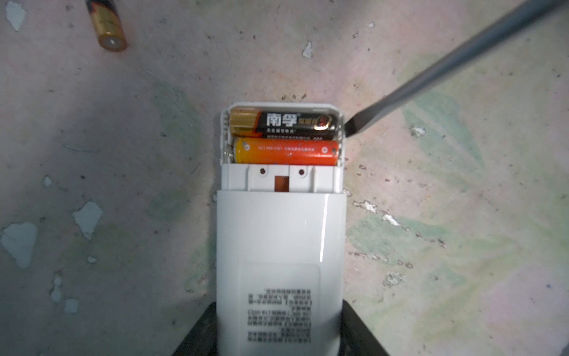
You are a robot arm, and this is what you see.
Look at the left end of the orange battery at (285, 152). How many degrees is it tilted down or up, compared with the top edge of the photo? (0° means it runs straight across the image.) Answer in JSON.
{"direction": "up", "degrees": 1}
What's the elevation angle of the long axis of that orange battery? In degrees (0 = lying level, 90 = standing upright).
1 degree
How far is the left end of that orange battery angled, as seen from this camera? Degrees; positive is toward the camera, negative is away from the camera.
1
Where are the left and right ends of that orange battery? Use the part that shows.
(233, 151) and (338, 153)
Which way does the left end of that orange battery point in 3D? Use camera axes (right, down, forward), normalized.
x=-1.00, y=-0.02, z=-0.02
